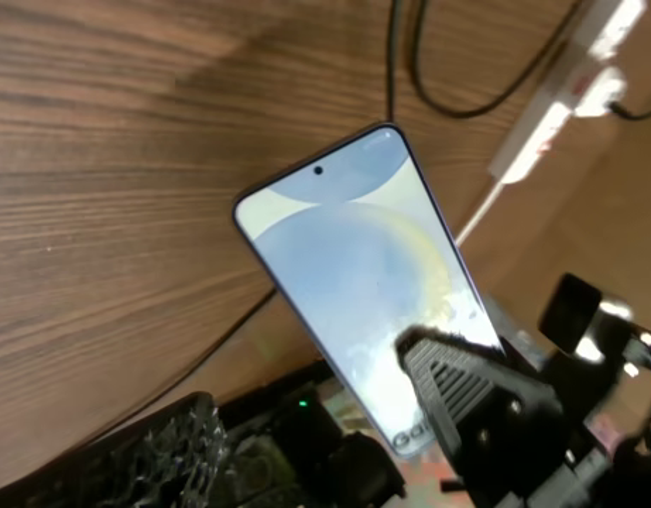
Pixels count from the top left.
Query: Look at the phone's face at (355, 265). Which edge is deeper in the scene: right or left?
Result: right
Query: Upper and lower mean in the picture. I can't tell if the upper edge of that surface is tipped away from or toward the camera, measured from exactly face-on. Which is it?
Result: toward
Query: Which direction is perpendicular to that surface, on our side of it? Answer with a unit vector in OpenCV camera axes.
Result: [0.13, 0.31, -0.94]
